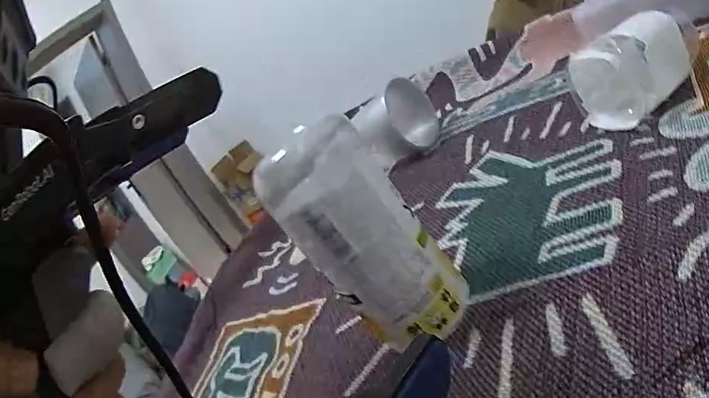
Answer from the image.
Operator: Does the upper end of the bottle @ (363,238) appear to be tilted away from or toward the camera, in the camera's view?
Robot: toward
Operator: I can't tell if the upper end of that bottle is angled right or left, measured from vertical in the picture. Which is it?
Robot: left
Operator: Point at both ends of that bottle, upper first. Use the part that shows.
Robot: (288,136) and (447,333)
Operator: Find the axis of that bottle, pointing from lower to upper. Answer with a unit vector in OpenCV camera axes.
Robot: (-0.61, -0.76, -0.21)
